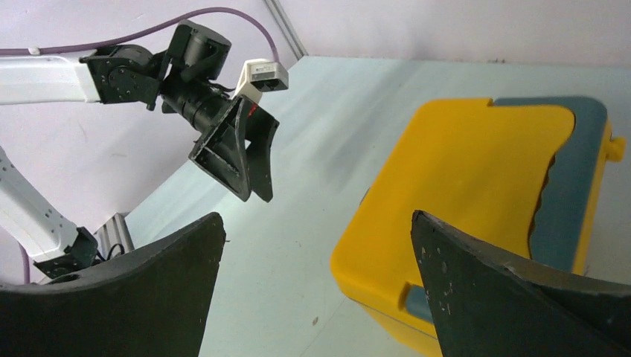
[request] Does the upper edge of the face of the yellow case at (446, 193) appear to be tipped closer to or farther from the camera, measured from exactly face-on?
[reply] Farther.
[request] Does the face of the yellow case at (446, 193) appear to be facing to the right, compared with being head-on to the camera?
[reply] No.
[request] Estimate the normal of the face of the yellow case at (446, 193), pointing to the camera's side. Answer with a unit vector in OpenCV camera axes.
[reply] (-0.46, -0.63, -0.62)
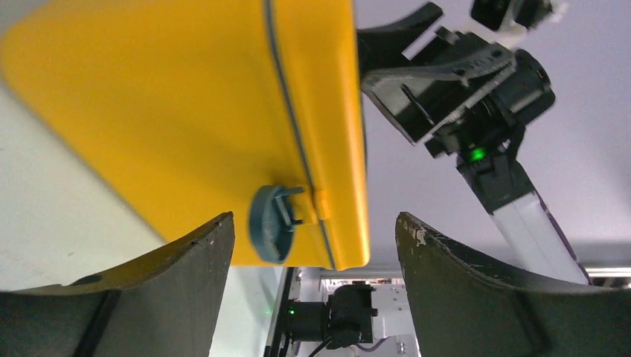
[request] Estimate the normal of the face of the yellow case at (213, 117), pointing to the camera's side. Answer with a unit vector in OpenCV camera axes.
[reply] (-0.04, 0.75, -0.66)
